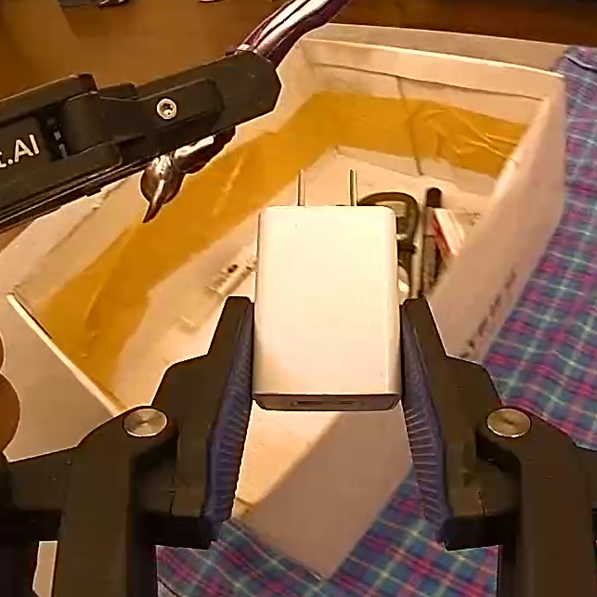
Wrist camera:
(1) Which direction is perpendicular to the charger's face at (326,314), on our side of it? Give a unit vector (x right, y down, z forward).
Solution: x=-0.14, y=-0.28, z=-0.95
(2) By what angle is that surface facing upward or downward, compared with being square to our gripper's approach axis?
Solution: 44° upward
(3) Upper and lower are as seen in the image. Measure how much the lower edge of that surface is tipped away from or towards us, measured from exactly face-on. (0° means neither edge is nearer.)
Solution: 15° towards us
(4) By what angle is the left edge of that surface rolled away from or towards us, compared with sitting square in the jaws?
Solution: 6° away from us
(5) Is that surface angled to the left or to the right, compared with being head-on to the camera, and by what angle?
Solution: 6° to the left
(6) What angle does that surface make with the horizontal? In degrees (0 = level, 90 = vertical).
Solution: 23°
